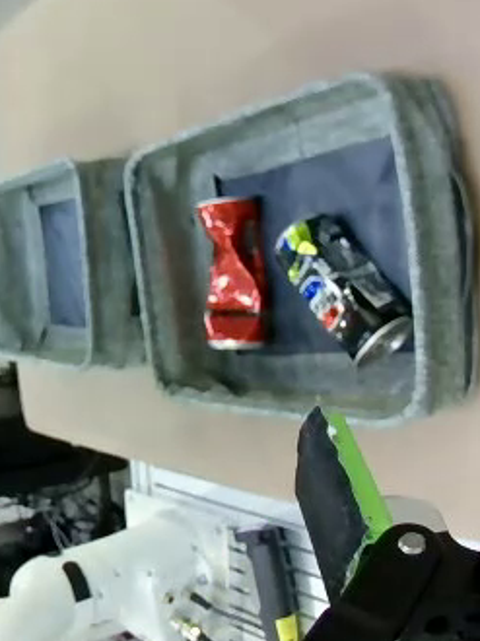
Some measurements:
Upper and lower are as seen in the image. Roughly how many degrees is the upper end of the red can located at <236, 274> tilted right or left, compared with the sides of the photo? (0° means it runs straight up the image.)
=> 0°.
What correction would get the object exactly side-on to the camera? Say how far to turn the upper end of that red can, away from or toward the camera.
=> Turn it 2° away from the camera.
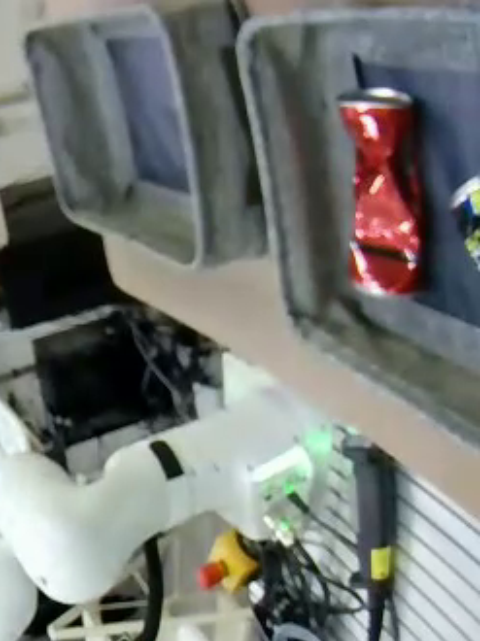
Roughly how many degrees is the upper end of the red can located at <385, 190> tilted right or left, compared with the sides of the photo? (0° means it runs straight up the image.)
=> 1° left.
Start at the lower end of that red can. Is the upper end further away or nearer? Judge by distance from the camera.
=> Nearer.
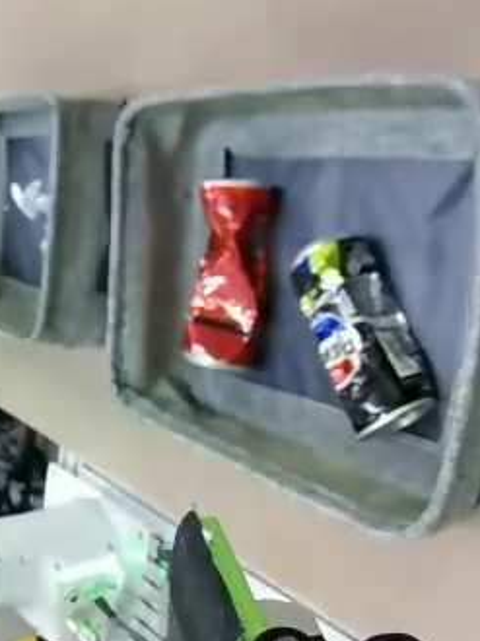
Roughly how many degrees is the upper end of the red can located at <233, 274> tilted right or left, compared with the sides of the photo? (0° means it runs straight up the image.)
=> 6° right.
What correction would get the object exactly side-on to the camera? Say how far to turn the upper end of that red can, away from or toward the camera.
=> Turn it 5° away from the camera.
